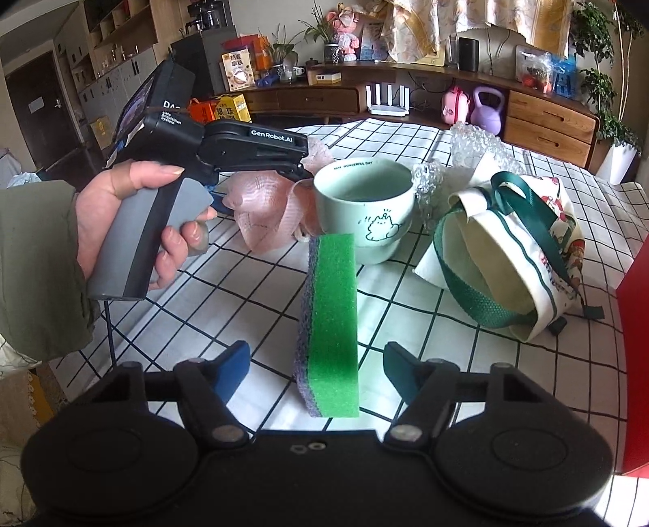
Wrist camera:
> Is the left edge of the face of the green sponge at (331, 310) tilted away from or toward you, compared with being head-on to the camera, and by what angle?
4 deg away
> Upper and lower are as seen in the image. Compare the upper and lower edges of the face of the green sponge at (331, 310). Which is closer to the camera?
lower
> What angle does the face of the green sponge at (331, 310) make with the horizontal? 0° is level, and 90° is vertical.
2 deg
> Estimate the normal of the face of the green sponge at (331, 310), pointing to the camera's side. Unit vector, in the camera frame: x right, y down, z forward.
(-0.07, -0.73, -0.68)
